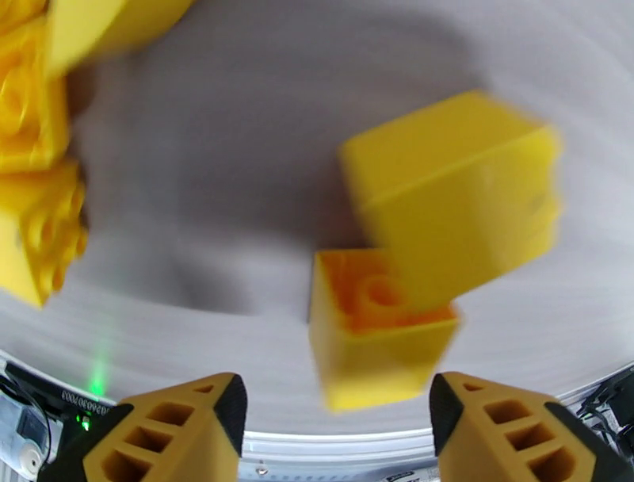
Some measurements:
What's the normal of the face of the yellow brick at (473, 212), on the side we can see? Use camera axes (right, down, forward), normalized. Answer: x=0.04, y=0.55, z=-0.84
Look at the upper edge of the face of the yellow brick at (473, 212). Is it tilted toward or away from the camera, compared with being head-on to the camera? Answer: Toward the camera
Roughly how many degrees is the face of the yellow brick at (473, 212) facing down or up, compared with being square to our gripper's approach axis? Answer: 5° down
